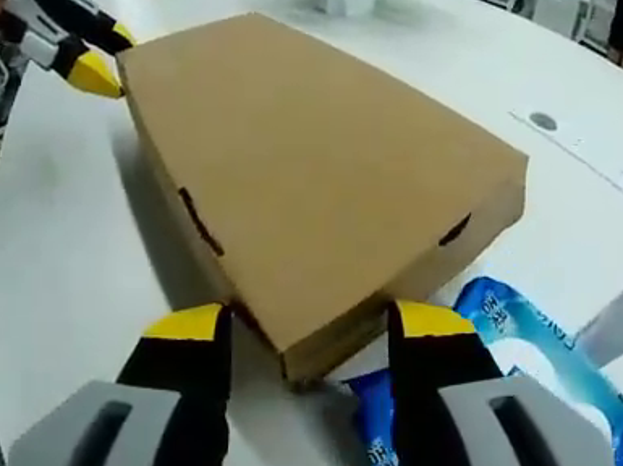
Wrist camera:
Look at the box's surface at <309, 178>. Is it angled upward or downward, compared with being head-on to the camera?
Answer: upward
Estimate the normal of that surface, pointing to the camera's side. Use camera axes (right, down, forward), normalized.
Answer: [0.00, -0.62, -0.79]
